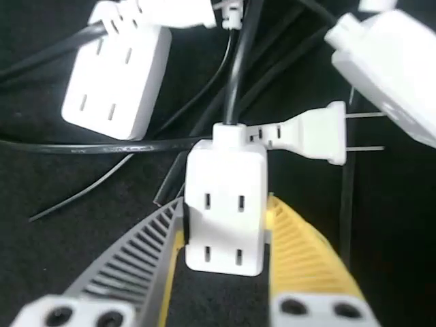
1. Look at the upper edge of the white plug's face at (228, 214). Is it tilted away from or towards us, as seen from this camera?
Towards us
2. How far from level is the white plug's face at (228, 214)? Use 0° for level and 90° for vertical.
2°
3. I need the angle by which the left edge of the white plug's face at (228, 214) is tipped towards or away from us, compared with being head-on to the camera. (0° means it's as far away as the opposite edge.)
6° away from us
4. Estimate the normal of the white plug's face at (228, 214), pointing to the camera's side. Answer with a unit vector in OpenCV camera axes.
x=-0.13, y=0.12, z=-0.99
